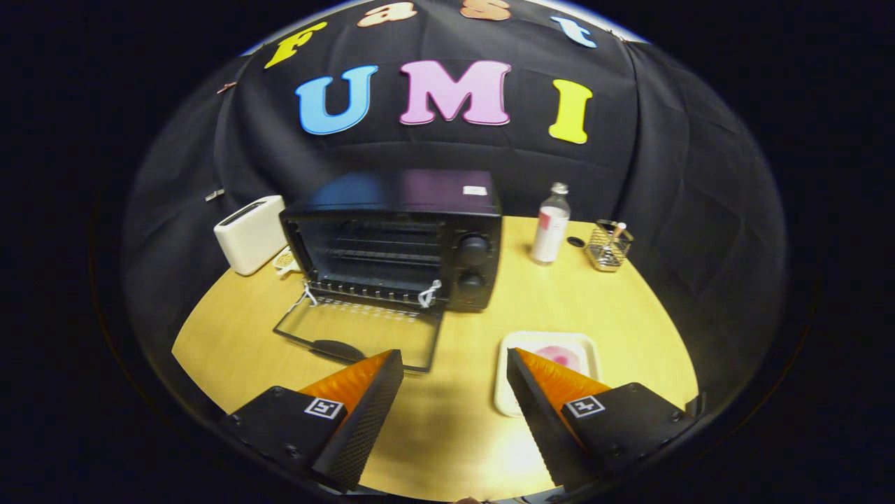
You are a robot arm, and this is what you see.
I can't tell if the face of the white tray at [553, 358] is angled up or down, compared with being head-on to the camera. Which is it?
Up.
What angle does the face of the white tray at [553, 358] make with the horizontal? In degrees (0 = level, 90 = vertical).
2°.
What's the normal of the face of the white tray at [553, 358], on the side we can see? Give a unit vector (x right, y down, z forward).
(-0.02, -0.83, -0.56)
